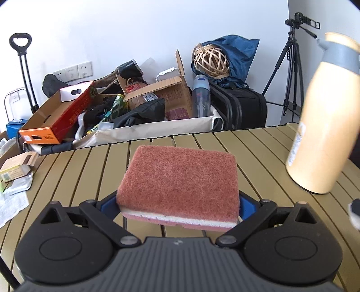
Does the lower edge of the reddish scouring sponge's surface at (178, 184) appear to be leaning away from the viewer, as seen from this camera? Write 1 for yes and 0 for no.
0
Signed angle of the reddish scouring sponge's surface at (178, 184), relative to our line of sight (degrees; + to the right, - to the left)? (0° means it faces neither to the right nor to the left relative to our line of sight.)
-2
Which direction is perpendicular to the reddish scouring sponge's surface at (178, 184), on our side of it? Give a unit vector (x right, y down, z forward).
x=-0.02, y=-0.75, z=-0.66
